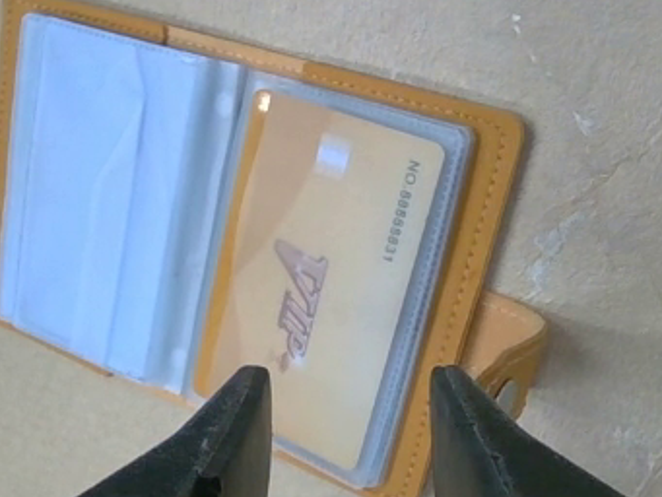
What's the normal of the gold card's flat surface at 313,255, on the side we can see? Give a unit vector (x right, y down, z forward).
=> (-0.52, 0.13, -0.85)
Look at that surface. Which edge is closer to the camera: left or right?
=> the right edge
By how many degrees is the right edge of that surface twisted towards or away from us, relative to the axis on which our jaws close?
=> towards us by 29°
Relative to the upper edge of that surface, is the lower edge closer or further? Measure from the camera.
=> further
